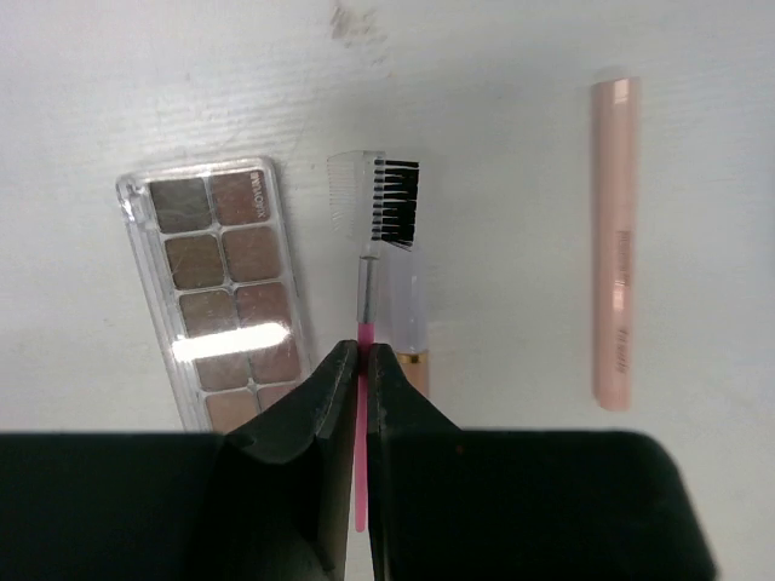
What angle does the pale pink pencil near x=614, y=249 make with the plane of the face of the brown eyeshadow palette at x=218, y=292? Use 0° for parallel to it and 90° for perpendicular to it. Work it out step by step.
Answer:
Ends: upper x=616, y=79; lower x=611, y=409
Axis, lower to upper (right, down, forward): (-0.13, -0.94, -0.30)
Other normal: (0.06, 0.30, -0.95)
Result: 0°
